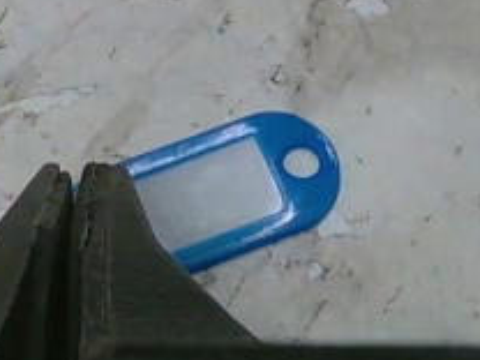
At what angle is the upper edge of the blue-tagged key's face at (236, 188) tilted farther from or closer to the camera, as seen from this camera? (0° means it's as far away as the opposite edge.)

22° farther

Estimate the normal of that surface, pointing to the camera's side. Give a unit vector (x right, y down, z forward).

(0.02, -0.38, -0.93)

